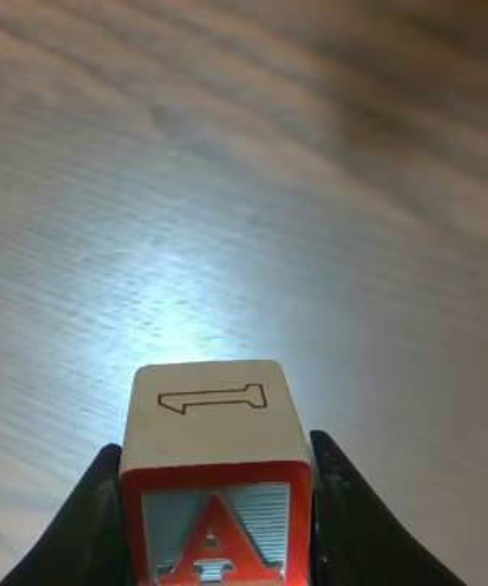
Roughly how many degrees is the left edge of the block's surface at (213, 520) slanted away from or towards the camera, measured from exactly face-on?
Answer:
towards by 3°
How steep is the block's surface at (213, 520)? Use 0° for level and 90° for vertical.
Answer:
16°
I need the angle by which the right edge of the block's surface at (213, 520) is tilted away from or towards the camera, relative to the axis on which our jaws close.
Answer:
away by 1°
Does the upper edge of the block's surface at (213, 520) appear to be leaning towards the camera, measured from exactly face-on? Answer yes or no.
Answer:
yes
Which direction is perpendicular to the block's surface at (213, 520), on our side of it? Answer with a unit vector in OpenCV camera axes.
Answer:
[0.10, 0.22, -0.97]
